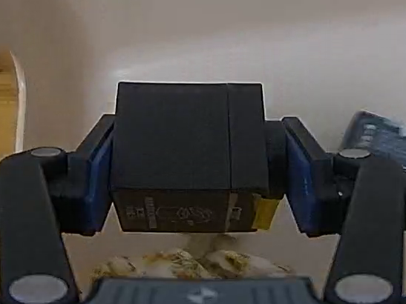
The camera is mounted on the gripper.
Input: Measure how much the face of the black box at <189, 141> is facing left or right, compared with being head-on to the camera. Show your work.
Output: Normal (right, down, forward): (-0.03, -0.43, -0.90)
Result: Left by 3°
